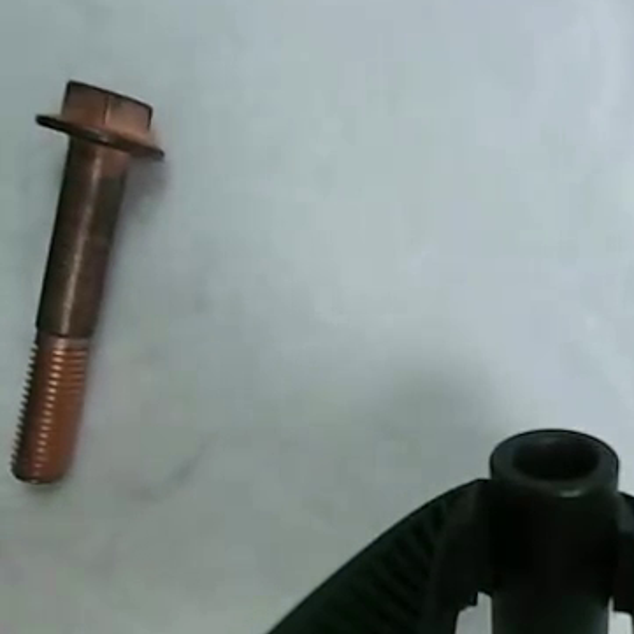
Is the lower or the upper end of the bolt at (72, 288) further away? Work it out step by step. Ends: upper (110, 92); lower (36, 482)
Axis, lower to upper (right, down, forward): (0.23, -0.96, -0.13)
Result: the lower end
